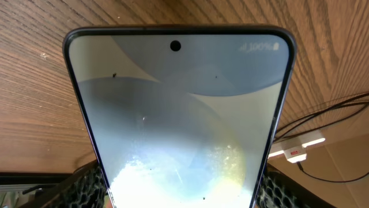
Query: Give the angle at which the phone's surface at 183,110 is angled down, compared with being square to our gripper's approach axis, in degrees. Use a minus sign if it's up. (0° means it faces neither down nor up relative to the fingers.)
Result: 2
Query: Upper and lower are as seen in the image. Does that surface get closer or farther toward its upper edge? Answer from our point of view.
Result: Closer
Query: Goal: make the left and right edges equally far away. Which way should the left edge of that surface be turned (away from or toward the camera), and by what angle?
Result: Turn it toward the camera by 3°
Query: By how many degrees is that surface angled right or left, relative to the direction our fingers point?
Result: Left by 2°
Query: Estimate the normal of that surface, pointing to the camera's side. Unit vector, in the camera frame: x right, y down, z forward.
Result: (-0.03, 0.48, -0.88)
